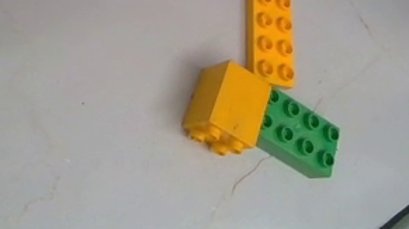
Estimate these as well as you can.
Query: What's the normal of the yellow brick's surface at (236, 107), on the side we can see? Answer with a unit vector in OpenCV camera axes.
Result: x=0.49, y=-0.11, z=-0.87
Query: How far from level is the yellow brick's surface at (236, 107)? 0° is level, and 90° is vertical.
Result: 2 degrees.
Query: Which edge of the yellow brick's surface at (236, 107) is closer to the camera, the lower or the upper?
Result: Lower.
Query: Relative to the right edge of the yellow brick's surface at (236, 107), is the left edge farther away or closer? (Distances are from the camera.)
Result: Closer.
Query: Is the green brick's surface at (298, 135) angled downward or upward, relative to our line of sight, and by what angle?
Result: Up by 4 degrees.
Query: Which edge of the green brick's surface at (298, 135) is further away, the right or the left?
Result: Right.
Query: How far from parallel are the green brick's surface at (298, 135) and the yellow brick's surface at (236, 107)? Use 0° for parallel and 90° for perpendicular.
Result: 3 degrees.
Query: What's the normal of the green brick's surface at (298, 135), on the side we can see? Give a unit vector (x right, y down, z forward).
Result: x=0.51, y=-0.06, z=-0.86
